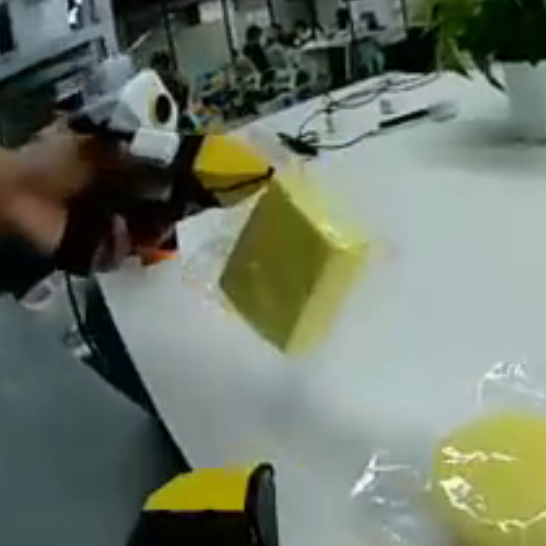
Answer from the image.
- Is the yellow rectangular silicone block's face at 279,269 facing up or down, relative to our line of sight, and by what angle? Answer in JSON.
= {"direction": "down", "degrees": 3}
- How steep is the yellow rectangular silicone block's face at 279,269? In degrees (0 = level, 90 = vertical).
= 61 degrees
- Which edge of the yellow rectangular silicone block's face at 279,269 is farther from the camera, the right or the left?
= The left edge
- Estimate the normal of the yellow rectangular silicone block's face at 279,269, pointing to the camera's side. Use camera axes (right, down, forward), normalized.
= x=-0.71, y=0.04, z=-0.71
